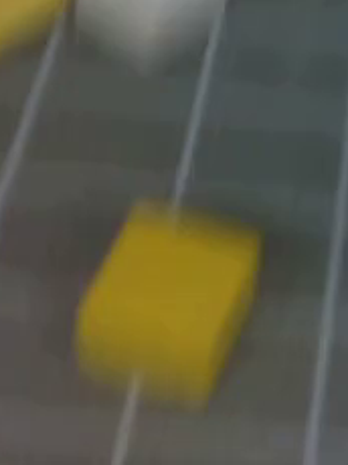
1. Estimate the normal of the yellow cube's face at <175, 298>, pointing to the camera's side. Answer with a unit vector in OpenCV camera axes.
[0.00, -0.53, -0.85]
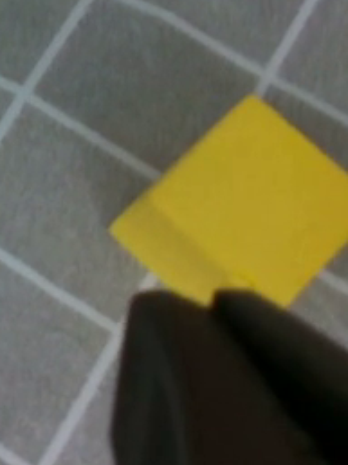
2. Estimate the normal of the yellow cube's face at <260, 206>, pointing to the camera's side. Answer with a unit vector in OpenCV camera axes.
[0.29, -0.22, -0.93]
